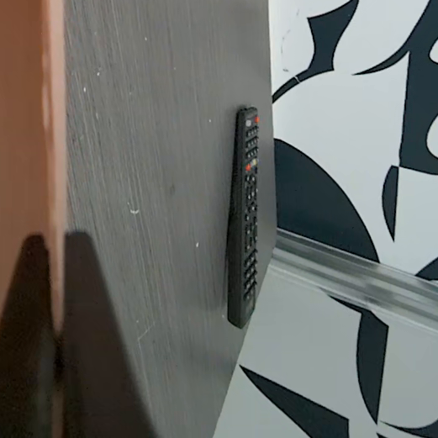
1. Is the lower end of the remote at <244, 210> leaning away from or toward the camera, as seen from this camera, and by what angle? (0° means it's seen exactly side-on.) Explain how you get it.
Ends: lower <240, 327>; upper <246, 106>
Axis, upper to lower (right, down, forward): (-0.09, 0.95, 0.31)
Result: away by 17°
